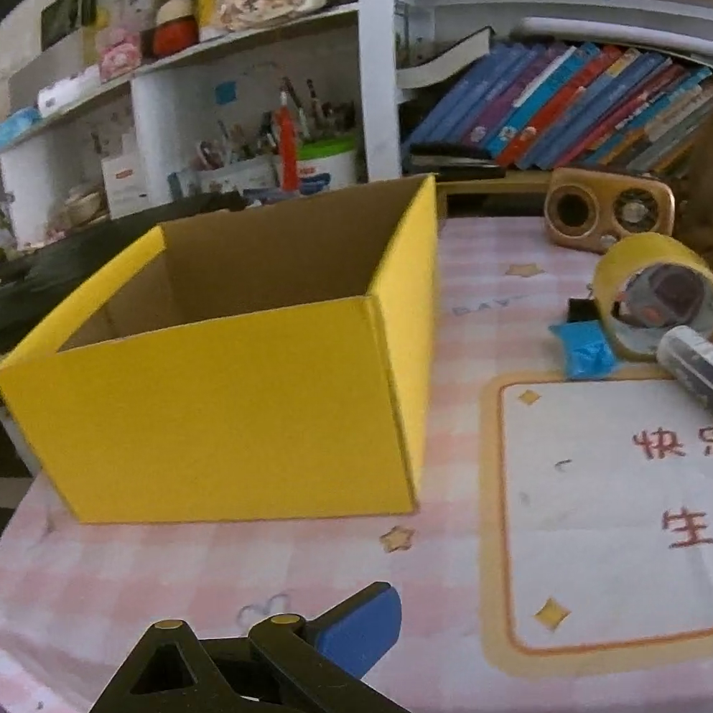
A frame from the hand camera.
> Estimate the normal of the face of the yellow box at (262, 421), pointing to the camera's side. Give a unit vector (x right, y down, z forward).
[-0.17, 0.54, -0.83]
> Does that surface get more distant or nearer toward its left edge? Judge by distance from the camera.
more distant
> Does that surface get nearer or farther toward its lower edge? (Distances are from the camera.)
farther
